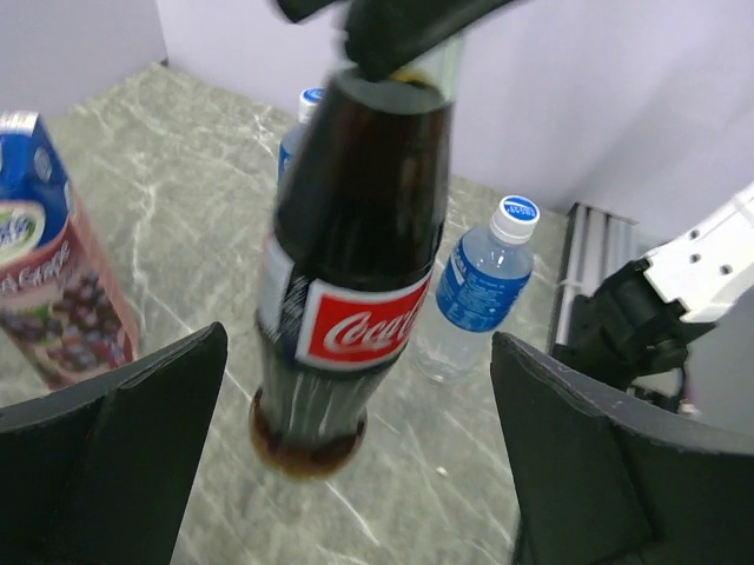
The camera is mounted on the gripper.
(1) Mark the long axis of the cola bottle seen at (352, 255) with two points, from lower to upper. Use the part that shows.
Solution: (294, 476) and (413, 23)
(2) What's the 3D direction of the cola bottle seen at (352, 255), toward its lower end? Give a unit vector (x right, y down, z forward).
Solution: [-0.24, 0.76, 0.61]
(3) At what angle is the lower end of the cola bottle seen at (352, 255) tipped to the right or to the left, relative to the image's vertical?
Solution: 15 deg to the left
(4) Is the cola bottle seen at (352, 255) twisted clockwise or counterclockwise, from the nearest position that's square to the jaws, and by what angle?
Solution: 14 deg clockwise
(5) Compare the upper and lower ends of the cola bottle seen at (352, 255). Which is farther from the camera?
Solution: the lower end
